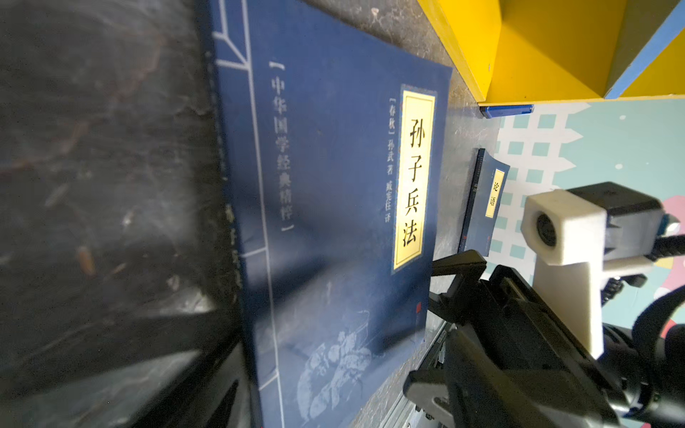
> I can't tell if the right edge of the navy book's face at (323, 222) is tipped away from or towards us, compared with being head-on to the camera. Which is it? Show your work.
Normal (right, down, forward): (0.69, 0.20, -0.70)
Result: away from us
